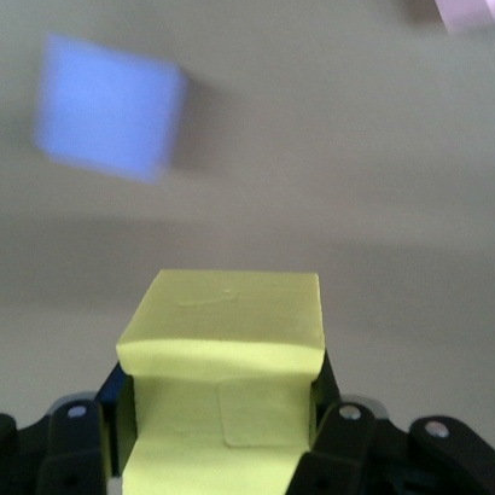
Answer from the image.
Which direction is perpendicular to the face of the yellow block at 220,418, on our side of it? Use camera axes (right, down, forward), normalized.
(-0.05, 0.23, -0.97)

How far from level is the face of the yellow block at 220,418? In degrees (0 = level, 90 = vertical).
7°.

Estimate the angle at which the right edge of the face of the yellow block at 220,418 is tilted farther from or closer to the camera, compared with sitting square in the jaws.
Closer by 2°.

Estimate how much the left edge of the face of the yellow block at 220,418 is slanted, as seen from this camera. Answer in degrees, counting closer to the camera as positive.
-7

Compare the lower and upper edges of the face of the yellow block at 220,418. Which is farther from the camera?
Lower.

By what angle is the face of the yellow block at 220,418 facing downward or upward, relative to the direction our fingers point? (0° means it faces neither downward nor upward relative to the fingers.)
Down by 4°.

